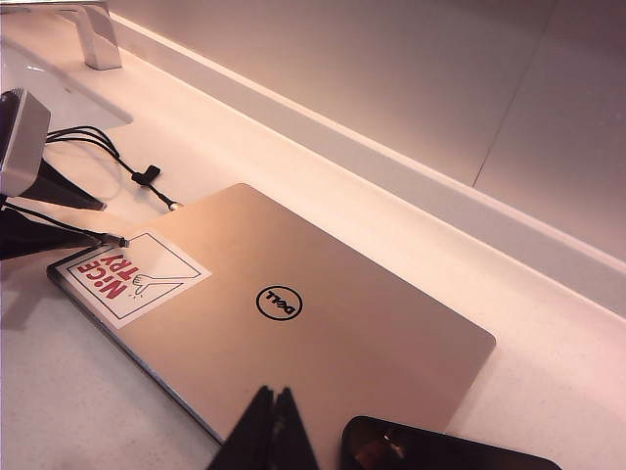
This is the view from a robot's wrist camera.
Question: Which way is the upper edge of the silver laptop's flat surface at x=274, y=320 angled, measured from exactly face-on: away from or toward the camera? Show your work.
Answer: Normal (right, down, forward): x=0.17, y=-0.78, z=-0.60
Result: Away from the camera.

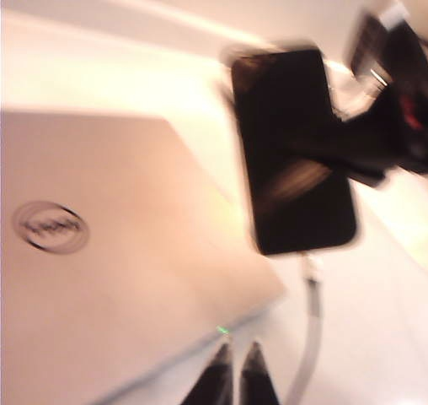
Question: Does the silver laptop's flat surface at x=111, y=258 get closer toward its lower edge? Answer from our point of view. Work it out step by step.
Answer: Normal (right, down, forward): x=0.46, y=-0.62, z=-0.63
Result: Yep.

